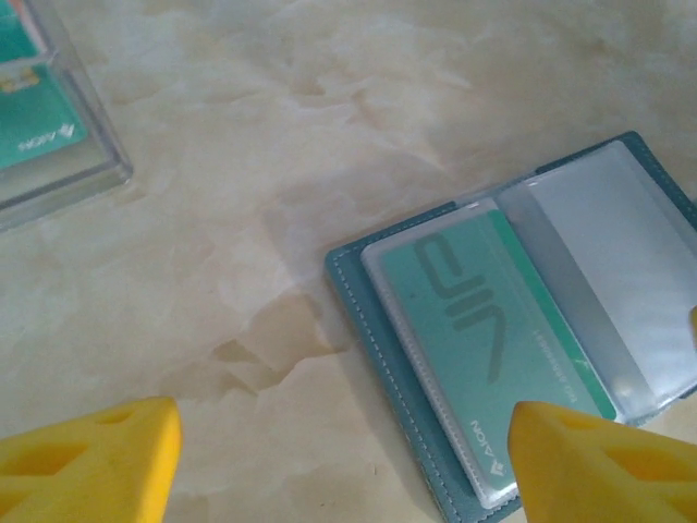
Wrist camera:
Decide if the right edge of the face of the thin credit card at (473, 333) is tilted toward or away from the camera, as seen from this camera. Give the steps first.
Normal (right, down, forward): [0.15, -0.33, -0.93]
Result: Away from the camera.
